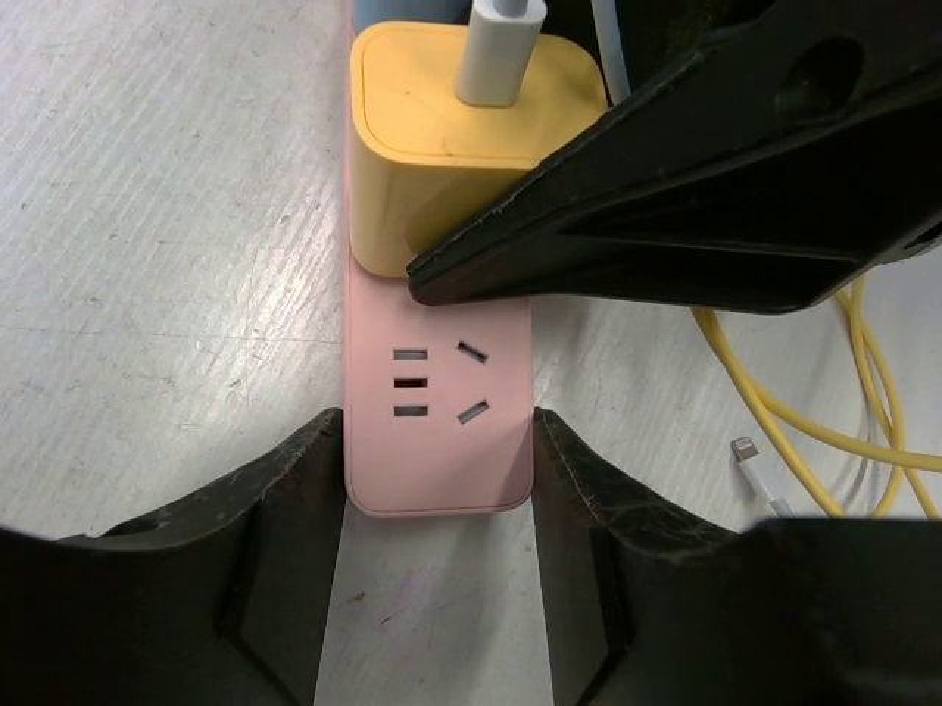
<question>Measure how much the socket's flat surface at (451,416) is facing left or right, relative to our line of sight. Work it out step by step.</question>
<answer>Normal (right, down, forward): [0.19, -0.08, -0.98]
Result: 9° right</answer>
